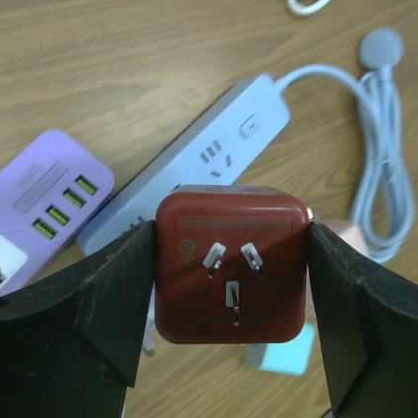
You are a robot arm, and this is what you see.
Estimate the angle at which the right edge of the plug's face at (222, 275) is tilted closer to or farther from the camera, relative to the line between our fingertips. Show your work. Normal (right, down, forward): (-0.01, 0.11, -0.99)
Line between the fingertips: (0.99, 0.00, -0.10)
Result: 5 degrees farther.
